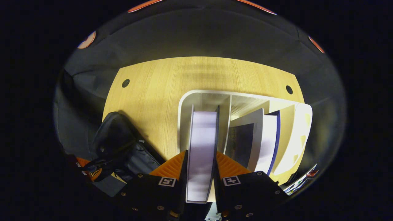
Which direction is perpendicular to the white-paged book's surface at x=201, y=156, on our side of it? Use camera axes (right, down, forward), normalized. x=-0.01, y=-0.33, z=-0.94
